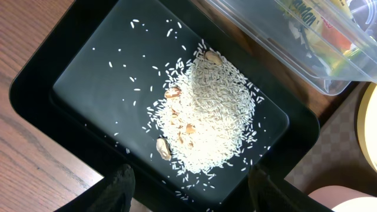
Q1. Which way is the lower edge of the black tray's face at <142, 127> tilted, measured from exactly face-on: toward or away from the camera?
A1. Away from the camera.

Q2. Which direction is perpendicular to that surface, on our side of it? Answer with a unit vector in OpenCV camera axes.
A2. x=0.04, y=0.12, z=-0.99

